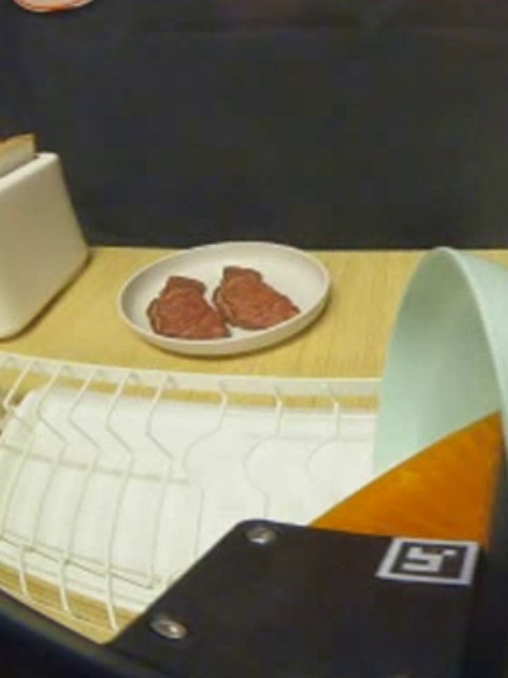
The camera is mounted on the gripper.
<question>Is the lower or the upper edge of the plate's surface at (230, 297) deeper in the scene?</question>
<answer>upper</answer>
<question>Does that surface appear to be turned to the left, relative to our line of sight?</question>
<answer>yes</answer>
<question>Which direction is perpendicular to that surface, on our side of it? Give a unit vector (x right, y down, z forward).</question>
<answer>(-0.16, -0.81, -0.57)</answer>
